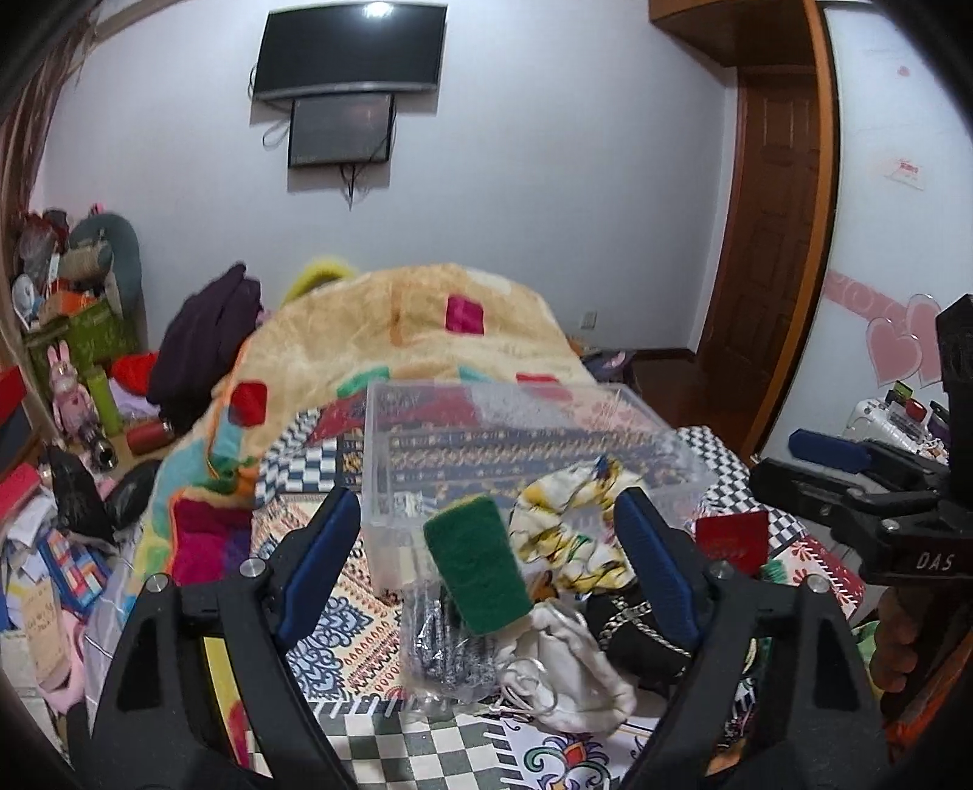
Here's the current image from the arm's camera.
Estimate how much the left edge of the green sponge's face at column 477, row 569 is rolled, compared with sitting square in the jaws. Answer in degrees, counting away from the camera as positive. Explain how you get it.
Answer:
Normal (right, down, forward): x=0.14, y=-0.22, z=-0.96
Line between the fingertips: x=1.00, y=0.01, z=0.01
Result: -7
